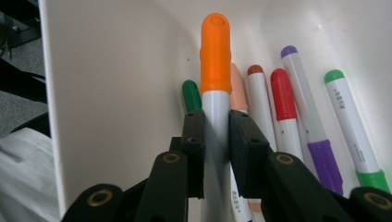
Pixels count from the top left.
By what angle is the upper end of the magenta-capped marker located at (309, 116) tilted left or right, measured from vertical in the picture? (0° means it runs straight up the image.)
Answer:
17 degrees left
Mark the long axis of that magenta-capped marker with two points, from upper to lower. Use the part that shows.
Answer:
(287, 46) and (333, 194)
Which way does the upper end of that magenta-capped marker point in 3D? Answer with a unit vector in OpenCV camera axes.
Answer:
x=-0.20, y=-0.96, z=0.18
